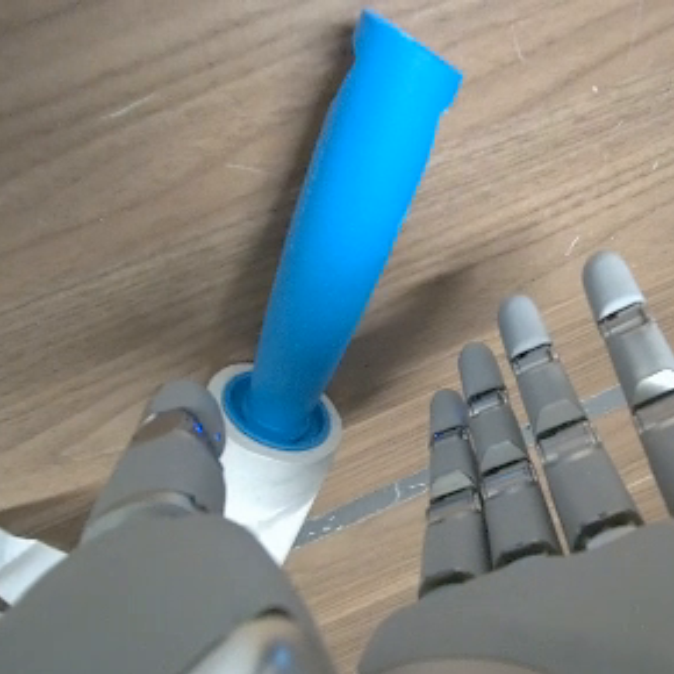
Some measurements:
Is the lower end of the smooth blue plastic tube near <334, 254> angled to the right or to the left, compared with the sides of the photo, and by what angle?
20° left.
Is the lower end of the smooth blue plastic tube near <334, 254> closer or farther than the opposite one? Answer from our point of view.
Farther.
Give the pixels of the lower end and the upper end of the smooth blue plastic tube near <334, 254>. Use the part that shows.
<266, 443> and <412, 38>
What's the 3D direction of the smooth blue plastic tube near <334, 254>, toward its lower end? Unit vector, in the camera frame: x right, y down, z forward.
[-0.36, 0.82, 0.46]
